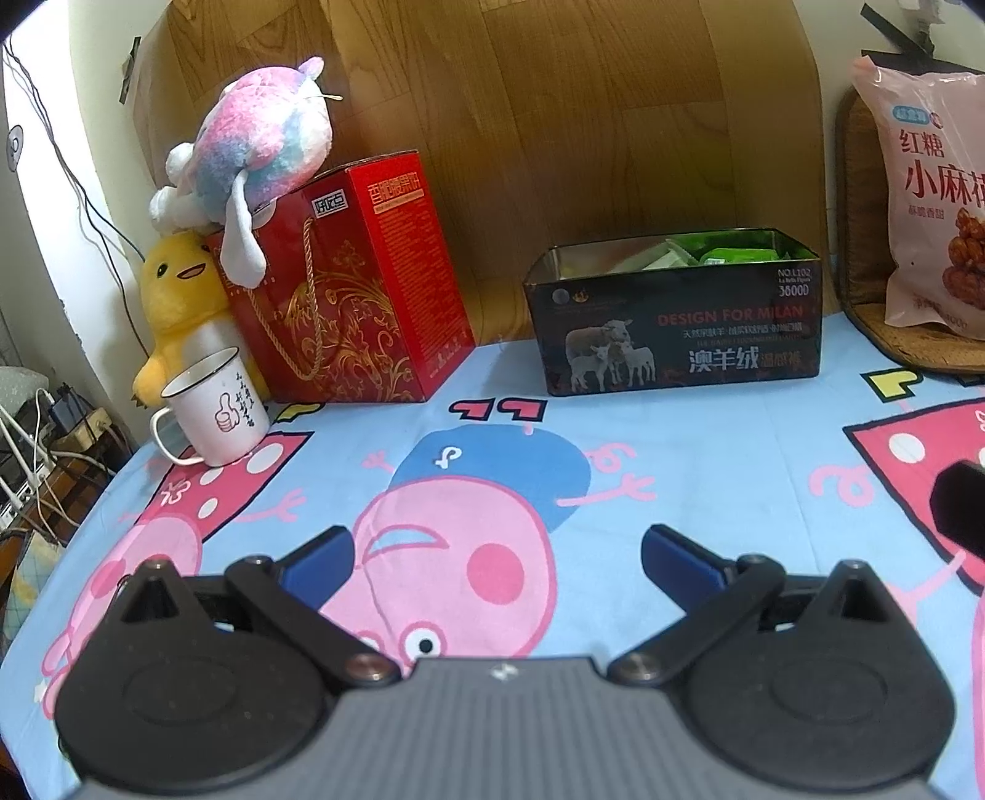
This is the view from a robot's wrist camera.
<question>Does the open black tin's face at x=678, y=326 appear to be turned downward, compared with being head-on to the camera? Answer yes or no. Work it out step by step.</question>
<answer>Normal (right, down, forward): (-0.25, 0.51, -0.83)
Result: yes</answer>
